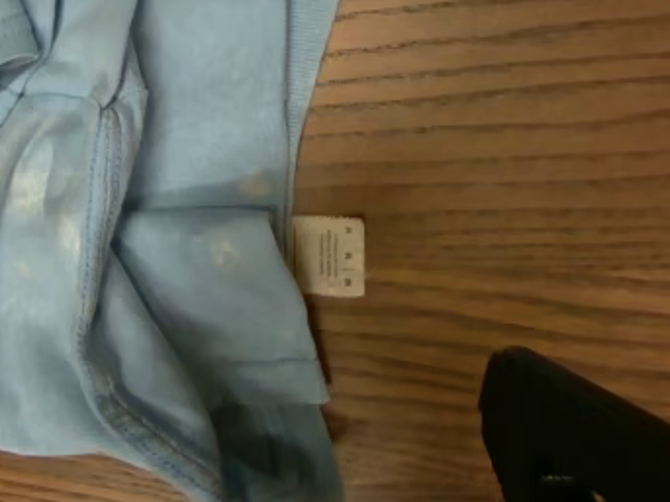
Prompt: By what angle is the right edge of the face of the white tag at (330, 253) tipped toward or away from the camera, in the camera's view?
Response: away from the camera by 1 degree

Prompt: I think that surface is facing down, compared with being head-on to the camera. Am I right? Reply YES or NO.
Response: YES

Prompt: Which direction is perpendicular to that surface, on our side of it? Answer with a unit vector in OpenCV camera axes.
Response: [0.02, 0.19, -0.98]

